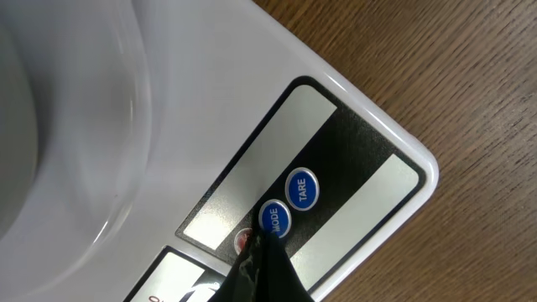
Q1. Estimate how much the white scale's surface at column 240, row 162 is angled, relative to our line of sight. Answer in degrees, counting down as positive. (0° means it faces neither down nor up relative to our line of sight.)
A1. 21

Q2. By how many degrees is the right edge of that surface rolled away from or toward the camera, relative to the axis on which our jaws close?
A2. 1° away from the camera.

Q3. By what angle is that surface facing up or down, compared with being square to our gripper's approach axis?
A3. 8° up.

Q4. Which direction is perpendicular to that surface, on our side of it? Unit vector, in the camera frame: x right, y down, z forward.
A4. [0.01, 0.32, -0.95]

